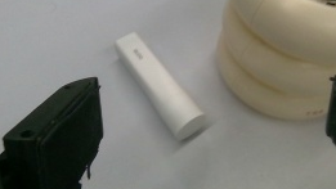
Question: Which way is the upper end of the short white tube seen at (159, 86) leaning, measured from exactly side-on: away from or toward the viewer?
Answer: away

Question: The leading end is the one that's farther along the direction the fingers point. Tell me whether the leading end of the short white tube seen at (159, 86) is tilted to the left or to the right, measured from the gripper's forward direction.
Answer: left

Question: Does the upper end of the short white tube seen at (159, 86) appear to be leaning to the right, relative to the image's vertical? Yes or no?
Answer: no

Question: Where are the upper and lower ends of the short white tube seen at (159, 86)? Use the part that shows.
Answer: (122, 36) and (195, 135)

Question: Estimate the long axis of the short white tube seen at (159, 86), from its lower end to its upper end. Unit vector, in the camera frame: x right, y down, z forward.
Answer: (-0.53, -0.72, 0.45)

